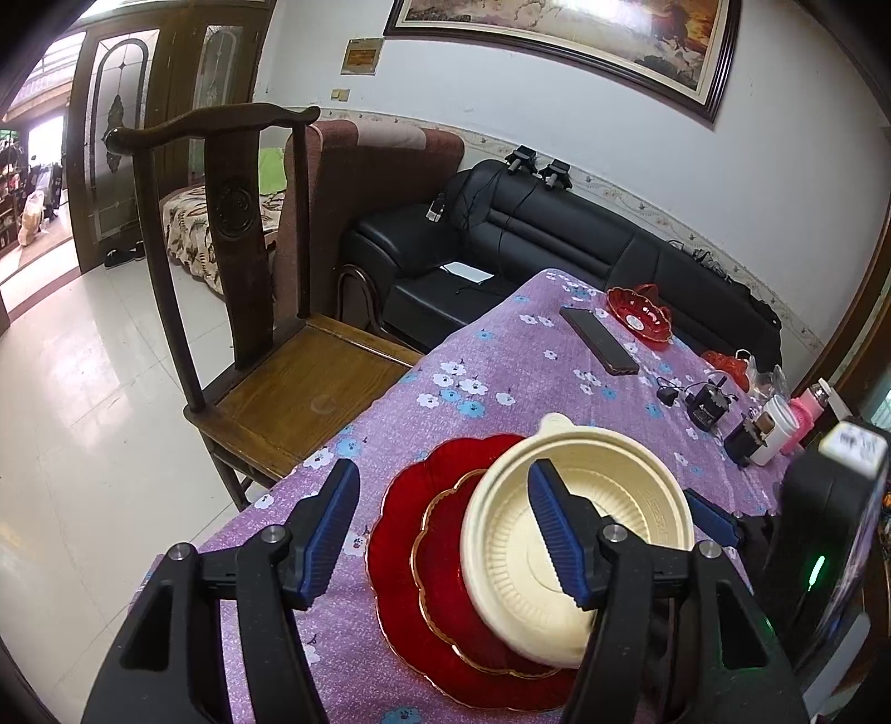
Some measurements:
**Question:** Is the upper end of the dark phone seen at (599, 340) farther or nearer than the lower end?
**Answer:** farther

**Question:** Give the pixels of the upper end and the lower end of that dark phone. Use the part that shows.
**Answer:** (565, 304) and (632, 377)

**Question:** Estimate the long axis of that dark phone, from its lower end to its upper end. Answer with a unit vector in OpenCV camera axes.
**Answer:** [-0.36, -0.67, 0.64]

